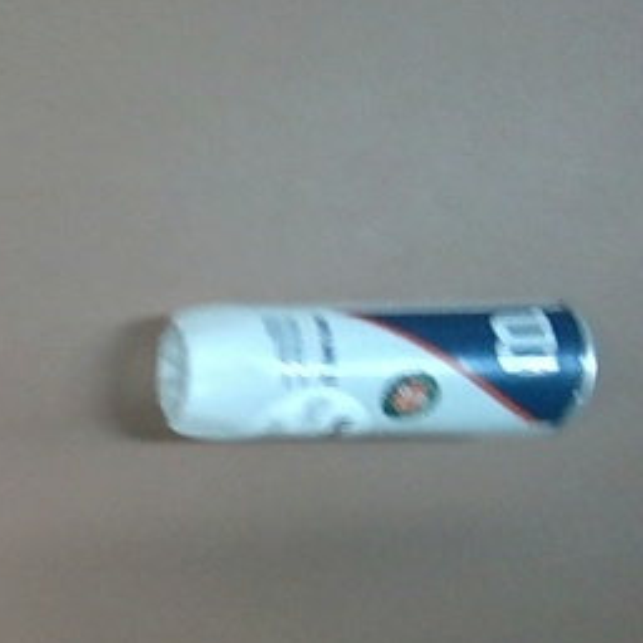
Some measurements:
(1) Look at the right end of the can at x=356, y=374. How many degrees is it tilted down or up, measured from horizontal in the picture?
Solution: up by 1°
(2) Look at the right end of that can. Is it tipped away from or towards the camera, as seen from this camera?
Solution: away
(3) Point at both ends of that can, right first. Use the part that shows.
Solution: x=596, y=369 and x=156, y=377
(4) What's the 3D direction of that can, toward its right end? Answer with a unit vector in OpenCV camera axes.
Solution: (0.92, 0.02, 0.38)
